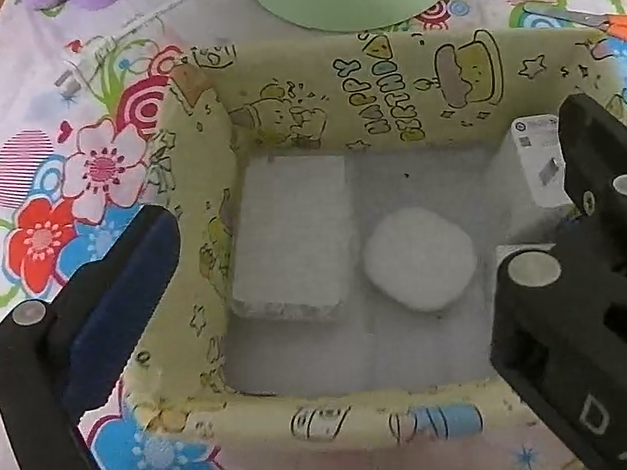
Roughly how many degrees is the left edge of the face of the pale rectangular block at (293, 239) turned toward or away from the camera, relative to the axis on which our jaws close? 4° away from the camera
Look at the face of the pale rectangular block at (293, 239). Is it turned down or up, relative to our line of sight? up
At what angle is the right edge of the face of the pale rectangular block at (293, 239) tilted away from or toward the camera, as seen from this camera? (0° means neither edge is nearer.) 11° toward the camera
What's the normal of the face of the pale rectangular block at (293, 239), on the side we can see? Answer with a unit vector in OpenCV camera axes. (-0.15, -0.31, -0.94)
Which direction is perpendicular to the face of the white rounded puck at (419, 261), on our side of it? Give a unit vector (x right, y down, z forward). (-0.29, -0.39, -0.87)
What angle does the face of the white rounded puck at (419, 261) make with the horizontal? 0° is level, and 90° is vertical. 11°
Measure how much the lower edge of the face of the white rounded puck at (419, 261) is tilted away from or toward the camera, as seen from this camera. 19° toward the camera
